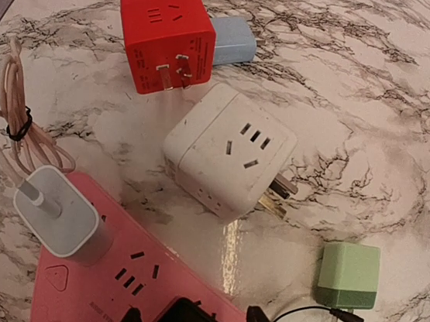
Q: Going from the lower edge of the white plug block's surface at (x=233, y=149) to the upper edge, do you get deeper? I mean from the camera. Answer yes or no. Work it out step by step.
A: Normal (right, down, forward): (0.11, -0.32, -0.94)
Result: yes
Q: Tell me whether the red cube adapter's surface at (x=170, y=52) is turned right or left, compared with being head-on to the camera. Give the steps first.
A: Normal (right, down, forward): (0.25, 0.92, -0.32)
Result: right
